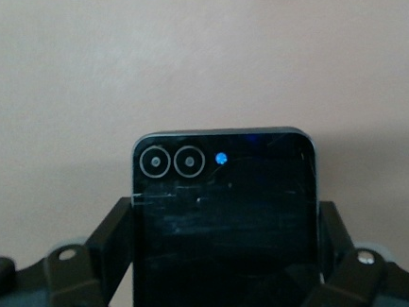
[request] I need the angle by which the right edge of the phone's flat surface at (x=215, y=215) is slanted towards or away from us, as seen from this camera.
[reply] 6 degrees towards
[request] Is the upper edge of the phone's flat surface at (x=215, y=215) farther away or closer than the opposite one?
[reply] closer
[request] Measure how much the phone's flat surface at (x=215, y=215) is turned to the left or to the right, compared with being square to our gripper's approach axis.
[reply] 1 degree left
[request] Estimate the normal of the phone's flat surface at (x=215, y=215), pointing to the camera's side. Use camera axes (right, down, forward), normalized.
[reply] x=-0.14, y=0.15, z=-0.98
